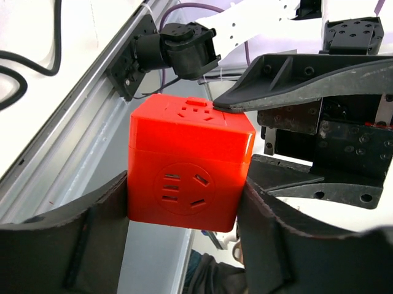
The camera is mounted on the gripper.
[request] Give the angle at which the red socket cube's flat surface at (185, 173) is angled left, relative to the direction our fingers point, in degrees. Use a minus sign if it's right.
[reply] 3
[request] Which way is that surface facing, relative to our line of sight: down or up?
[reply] down
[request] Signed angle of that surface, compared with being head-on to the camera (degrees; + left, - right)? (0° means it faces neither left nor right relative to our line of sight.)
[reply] 6
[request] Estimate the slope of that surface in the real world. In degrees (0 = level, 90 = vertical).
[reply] 74°
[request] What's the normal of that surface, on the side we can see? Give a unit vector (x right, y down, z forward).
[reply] x=-0.05, y=0.34, z=-0.94
